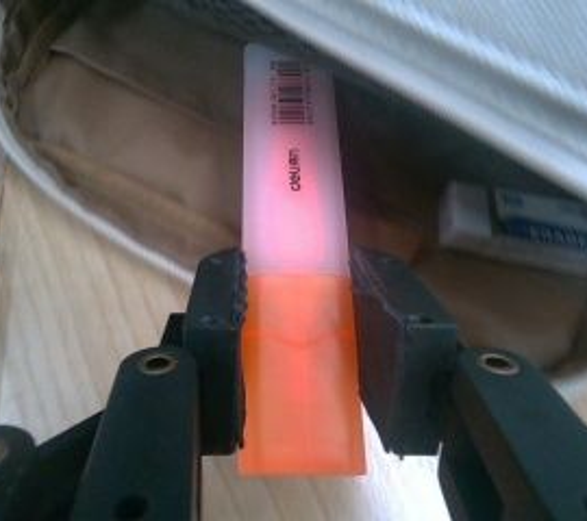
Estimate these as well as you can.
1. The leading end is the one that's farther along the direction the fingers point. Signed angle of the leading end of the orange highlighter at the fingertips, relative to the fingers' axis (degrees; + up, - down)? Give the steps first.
Ends: upper (290, 40); lower (302, 475)
Axis, lower to upper (right, down, forward): (-0.02, -0.89, 0.45)
Fingers: (-0.08, -0.31, 0.95)
Result: 45
